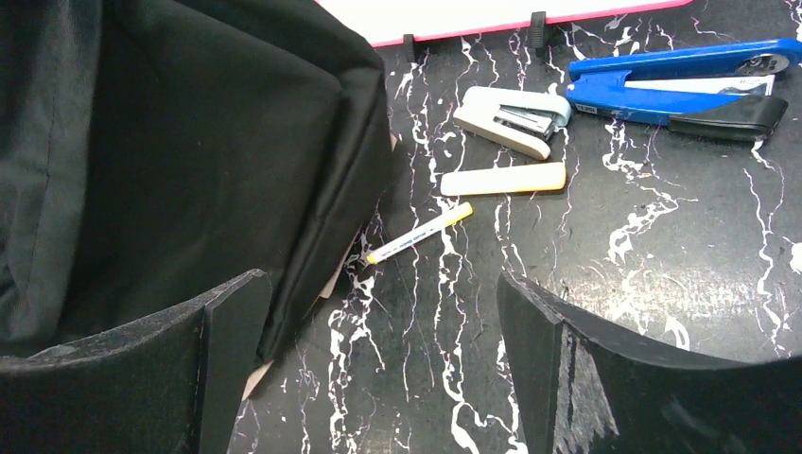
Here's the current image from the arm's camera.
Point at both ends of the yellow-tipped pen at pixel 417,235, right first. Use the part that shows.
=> 471,206 and 363,264
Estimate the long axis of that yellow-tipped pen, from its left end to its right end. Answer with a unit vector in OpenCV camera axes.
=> x=0.82, y=-0.45, z=-0.34
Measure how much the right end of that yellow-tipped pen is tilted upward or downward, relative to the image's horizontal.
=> 28 deg upward
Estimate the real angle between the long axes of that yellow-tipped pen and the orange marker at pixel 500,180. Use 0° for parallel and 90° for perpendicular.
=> 28 deg
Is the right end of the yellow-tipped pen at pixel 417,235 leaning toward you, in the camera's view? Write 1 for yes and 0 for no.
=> 1
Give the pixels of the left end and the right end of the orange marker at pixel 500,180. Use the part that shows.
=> 440,186 and 565,175
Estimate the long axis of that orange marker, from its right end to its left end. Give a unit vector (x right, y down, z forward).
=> x=-0.82, y=0.02, z=0.57
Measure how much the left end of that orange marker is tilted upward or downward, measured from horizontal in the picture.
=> 5 deg downward
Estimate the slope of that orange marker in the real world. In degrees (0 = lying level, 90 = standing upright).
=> 2 deg
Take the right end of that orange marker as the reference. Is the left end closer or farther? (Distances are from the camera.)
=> farther
